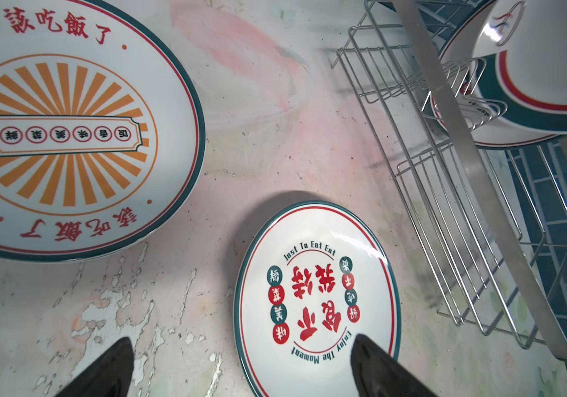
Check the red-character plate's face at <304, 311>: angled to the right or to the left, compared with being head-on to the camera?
right

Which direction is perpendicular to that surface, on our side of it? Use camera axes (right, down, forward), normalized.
(0.52, -0.22, -0.83)

